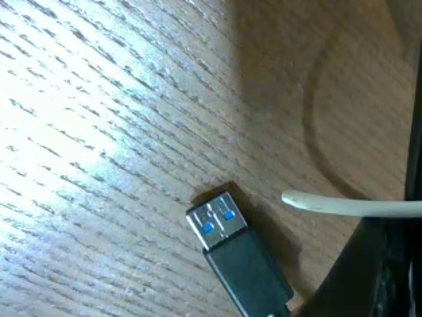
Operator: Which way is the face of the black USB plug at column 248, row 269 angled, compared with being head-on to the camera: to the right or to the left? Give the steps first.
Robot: Normal (right, down, forward): x=0.13, y=0.23, z=-0.96
Result: To the right
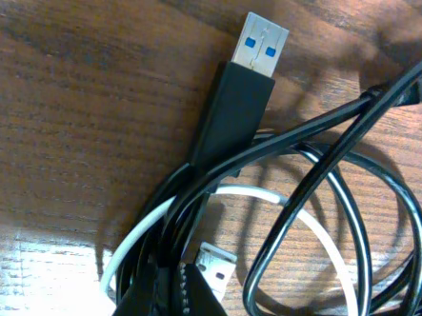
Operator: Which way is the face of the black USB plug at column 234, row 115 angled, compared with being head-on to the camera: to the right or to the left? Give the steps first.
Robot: Normal (right, down, forward): x=0.31, y=0.25, z=-0.92
Result: To the right
